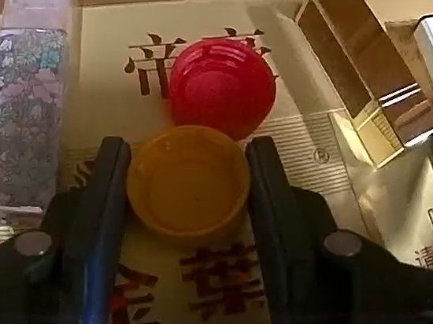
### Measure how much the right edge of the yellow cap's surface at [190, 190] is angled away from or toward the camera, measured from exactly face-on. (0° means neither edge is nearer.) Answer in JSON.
{"direction": "none", "degrees": 0}

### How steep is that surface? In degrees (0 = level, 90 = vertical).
17°.

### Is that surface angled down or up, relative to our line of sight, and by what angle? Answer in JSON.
{"direction": "up", "degrees": 5}

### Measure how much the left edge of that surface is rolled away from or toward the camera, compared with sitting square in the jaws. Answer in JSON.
{"direction": "away", "degrees": 1}

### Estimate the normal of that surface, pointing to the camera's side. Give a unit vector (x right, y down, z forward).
x=0.04, y=-0.15, z=-0.99

